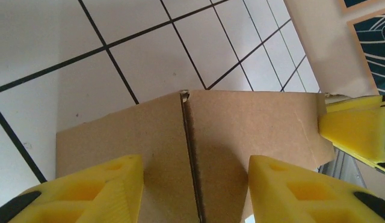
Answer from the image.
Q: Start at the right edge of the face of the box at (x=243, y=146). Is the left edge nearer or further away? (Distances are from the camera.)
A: nearer
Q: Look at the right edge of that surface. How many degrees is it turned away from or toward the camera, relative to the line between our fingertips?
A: away by 44°
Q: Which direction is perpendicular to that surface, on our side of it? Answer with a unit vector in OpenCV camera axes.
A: x=0.69, y=-0.12, z=-0.71
